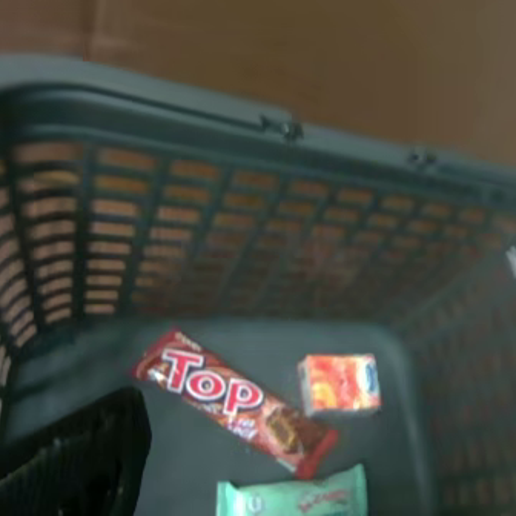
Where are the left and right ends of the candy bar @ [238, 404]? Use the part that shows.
[150, 346] and [324, 461]

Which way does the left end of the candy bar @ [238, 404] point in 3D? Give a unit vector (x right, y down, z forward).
x=-0.80, y=-0.60, z=0.01

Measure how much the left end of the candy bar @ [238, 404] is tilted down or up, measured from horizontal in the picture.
33 degrees up

